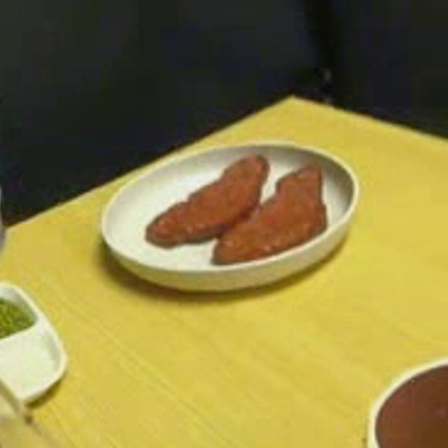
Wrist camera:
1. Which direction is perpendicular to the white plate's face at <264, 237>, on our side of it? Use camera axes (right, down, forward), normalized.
x=-0.13, y=-0.86, z=-0.50
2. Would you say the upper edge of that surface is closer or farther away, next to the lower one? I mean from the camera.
Farther away
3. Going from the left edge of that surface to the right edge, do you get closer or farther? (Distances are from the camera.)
Closer
